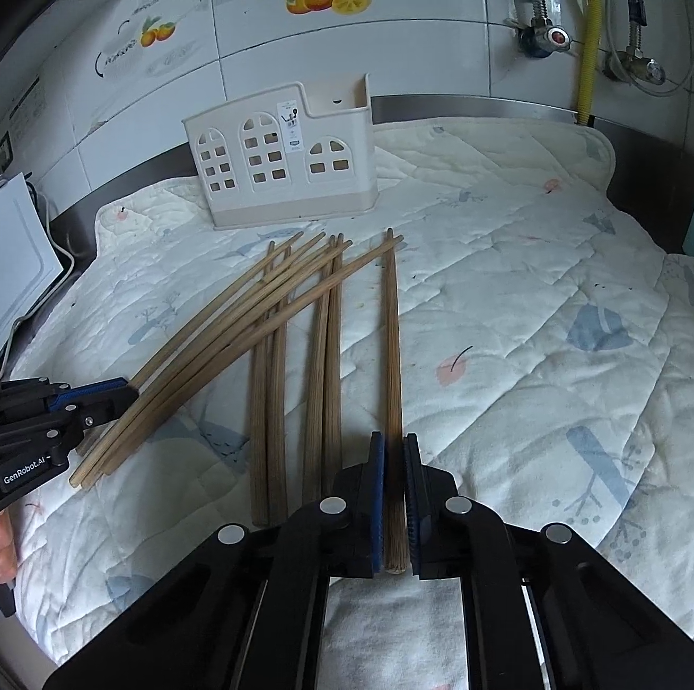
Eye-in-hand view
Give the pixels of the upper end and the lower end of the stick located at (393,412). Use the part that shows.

(390,250) and (396,573)

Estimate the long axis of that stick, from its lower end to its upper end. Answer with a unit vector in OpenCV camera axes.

[0.08, -0.70, 0.71]

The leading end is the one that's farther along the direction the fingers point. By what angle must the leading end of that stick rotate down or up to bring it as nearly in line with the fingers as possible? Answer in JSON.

{"turn": "down", "degrees": 32}

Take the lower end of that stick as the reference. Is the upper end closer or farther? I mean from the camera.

farther

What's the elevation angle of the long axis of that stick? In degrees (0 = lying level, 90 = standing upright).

1°

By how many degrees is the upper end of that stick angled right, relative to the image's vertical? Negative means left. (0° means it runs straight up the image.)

-1

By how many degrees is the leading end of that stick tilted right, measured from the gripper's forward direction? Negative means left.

0

